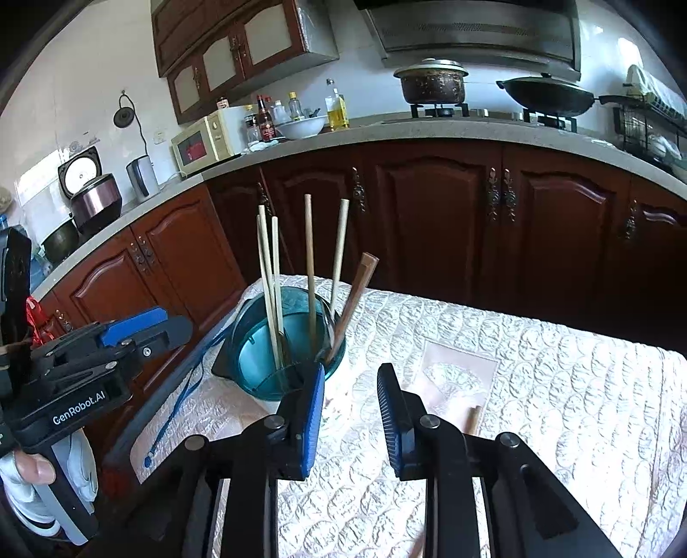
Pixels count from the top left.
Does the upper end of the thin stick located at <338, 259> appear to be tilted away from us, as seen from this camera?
No
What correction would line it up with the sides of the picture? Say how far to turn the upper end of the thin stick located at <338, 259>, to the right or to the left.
Turn it left by 7°
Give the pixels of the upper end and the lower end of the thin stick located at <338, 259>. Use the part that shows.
<345, 198> and <331, 320>
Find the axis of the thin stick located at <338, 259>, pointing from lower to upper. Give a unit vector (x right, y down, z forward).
(0.12, -0.93, -0.35)
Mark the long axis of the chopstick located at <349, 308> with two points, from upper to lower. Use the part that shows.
<371, 254> and <328, 363>
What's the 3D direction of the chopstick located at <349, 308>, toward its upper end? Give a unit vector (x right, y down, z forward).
(0.30, -0.84, -0.45)
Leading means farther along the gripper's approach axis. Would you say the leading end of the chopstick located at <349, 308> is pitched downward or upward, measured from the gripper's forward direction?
Down
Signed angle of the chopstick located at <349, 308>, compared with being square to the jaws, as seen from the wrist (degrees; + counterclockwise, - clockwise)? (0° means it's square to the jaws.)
-18
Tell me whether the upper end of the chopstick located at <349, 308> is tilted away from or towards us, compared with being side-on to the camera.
Towards
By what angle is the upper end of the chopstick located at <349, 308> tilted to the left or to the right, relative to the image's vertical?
Right by 22°
